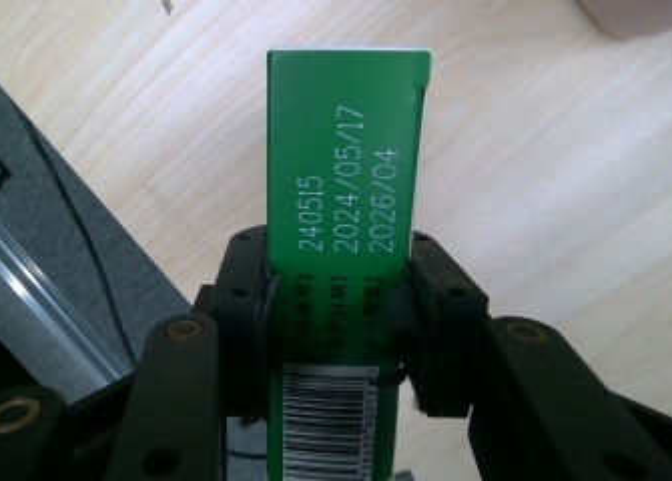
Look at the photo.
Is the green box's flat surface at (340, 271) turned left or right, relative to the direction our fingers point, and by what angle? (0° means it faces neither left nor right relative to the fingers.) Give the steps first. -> Normal (right, down, forward): [0.05, 0.20, -0.98]
Fingers: [-0.10, -0.30, 0.95]
Result: 3° left
